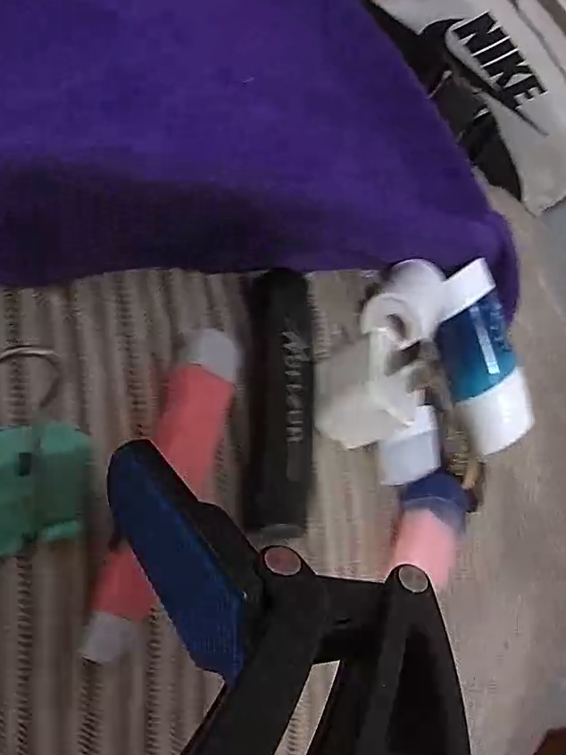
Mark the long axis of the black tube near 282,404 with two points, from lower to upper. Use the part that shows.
272,538 and 276,270
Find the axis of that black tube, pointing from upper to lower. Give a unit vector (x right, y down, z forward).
[0.03, 0.91, -0.41]
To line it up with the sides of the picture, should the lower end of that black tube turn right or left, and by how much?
turn it right by 1 deg
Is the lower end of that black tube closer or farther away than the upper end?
closer
